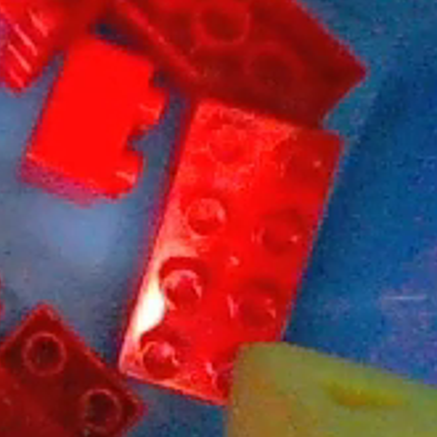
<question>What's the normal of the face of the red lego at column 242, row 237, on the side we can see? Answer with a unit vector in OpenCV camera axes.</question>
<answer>(0.22, 0.05, -0.97)</answer>
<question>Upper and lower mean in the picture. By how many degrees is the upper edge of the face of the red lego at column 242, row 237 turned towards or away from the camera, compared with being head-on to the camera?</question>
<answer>towards the camera by 4°</answer>
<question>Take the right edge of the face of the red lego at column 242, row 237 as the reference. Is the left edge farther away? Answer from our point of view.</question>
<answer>no</answer>
